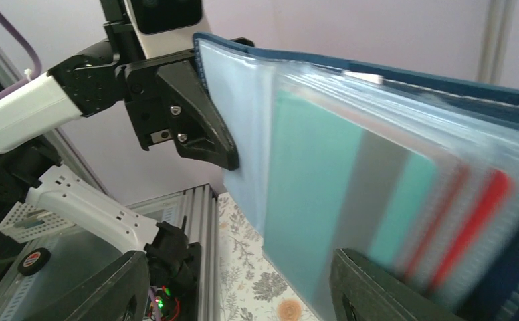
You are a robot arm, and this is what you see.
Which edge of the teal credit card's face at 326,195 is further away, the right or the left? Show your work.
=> Normal (right, down, forward): x=-0.86, y=0.26, z=-0.44
Result: left
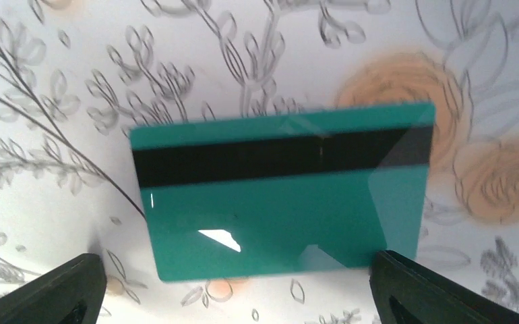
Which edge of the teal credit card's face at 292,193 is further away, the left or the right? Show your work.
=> Normal (right, down, forward): x=0.08, y=0.32, z=-0.95
Result: right
